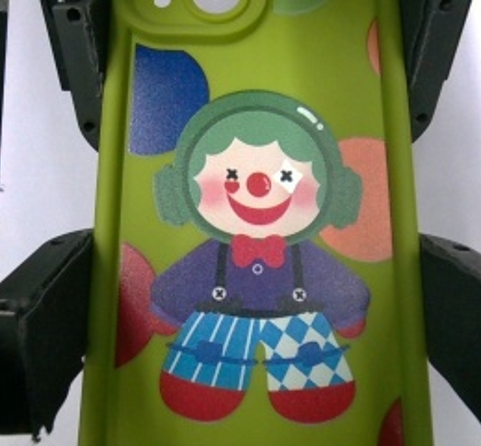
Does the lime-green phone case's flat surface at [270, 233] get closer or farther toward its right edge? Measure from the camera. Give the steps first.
Normal (right, down, forward): x=0.07, y=-0.20, z=-0.98
Result: Farther.
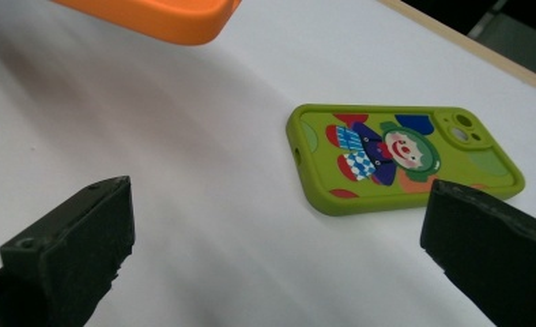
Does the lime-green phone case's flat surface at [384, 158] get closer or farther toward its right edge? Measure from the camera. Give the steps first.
Normal (right, down, forward): x=0.23, y=-0.57, z=-0.79
Result: Farther.
